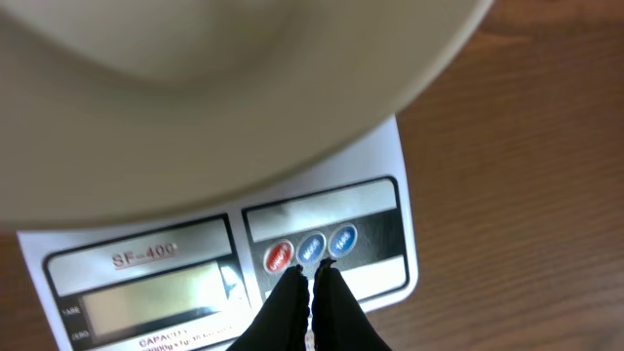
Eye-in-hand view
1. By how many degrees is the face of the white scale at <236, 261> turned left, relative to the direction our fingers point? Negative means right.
-13
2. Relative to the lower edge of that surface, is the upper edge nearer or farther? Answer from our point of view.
nearer
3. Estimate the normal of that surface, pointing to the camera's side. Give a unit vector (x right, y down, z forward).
(0.20, 0.11, -0.97)
